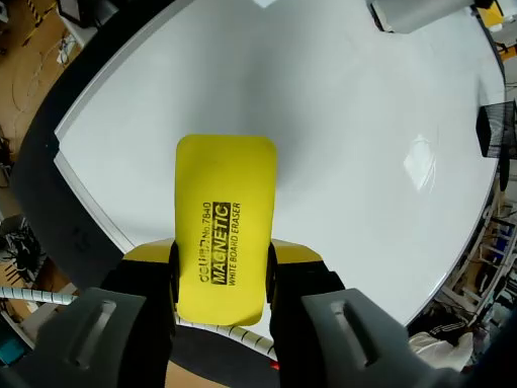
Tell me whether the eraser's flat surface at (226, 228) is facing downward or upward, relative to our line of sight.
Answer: downward
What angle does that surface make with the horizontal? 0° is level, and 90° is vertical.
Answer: 5°
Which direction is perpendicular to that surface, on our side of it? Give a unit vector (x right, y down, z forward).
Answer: x=0.13, y=0.14, z=-0.98
